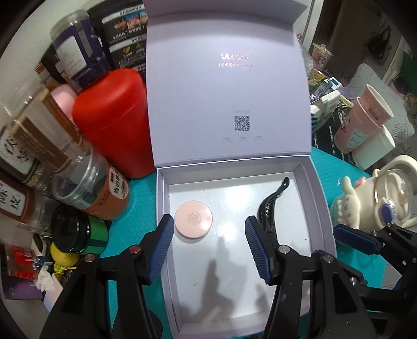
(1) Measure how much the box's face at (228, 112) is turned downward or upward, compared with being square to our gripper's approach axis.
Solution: 2° down
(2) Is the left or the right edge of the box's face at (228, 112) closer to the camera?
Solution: Left
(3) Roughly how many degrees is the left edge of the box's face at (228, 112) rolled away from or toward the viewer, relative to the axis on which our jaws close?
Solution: 4° toward
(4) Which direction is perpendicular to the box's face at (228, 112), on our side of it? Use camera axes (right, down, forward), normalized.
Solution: x=0.09, y=0.26, z=-0.96
